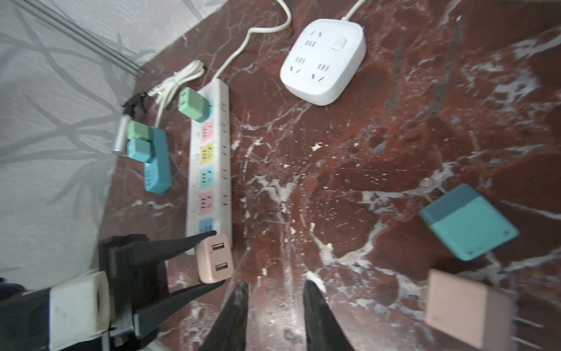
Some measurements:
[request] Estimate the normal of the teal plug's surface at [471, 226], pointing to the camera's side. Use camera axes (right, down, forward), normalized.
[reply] (-0.49, -0.20, -0.85)
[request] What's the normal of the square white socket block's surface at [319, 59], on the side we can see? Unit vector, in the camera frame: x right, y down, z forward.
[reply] (-0.51, -0.23, -0.83)
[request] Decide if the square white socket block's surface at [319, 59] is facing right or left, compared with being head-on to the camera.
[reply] Left
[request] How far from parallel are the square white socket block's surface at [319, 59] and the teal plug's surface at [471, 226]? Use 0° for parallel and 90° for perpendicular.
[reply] 2°
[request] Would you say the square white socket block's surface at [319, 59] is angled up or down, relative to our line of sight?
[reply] Up
